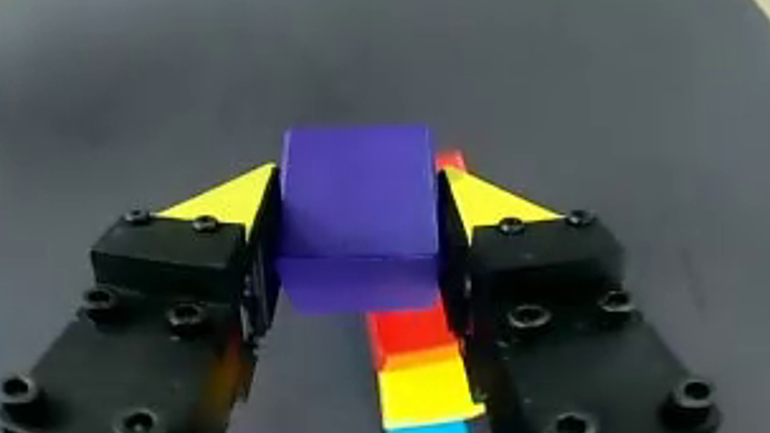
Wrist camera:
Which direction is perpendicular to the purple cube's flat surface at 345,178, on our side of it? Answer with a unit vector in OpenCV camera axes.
x=-0.01, y=-0.54, z=-0.84
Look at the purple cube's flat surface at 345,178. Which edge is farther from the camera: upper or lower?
Upper
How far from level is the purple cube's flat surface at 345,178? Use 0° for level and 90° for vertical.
6°
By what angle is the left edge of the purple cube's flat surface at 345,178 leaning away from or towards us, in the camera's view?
4° away
